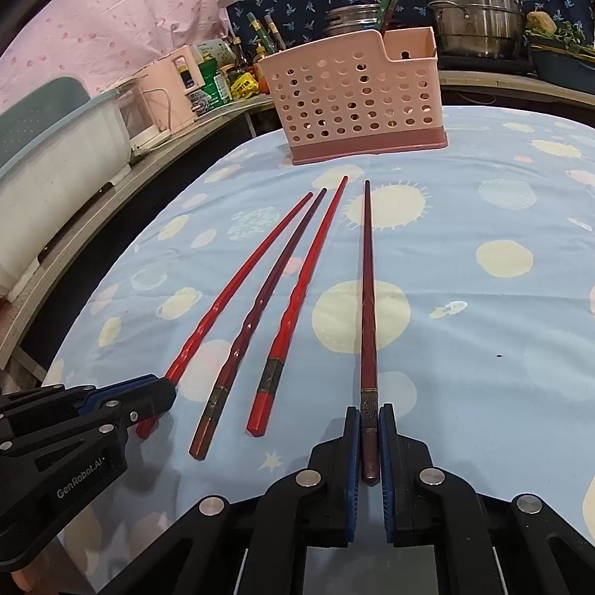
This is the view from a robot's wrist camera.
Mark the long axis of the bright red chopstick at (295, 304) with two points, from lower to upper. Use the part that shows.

(253, 436) and (347, 176)

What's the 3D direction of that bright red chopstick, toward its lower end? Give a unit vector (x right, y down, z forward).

x=-0.27, y=0.73, z=-0.63

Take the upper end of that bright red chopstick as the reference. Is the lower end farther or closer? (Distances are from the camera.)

Closer.

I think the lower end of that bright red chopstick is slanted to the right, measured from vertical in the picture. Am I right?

No.

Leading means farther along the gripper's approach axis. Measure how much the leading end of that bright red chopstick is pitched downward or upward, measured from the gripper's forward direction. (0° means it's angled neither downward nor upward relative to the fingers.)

40 degrees up.

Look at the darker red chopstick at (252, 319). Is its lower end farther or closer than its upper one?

Closer.

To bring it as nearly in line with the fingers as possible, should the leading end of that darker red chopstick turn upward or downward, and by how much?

Turn it 41 degrees down.

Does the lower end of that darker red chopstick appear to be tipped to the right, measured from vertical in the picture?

No.

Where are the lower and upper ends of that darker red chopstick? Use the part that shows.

(195, 458) and (325, 188)

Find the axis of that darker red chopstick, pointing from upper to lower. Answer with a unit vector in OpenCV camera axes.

x=-0.32, y=0.73, z=-0.60

